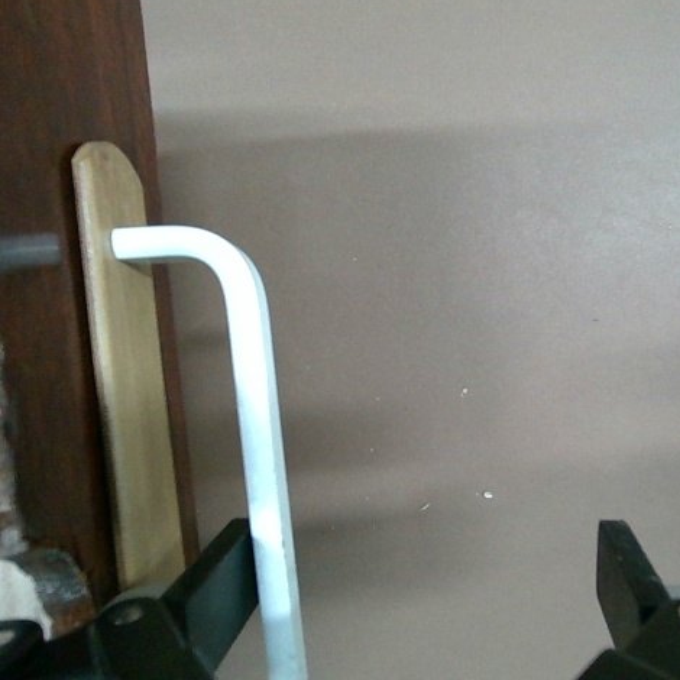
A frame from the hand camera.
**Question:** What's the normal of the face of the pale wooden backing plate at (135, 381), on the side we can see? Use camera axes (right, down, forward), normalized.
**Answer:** (0.84, -0.13, -0.53)

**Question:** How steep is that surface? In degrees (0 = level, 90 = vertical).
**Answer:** 67°

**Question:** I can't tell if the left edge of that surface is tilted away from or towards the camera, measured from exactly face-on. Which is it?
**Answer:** towards

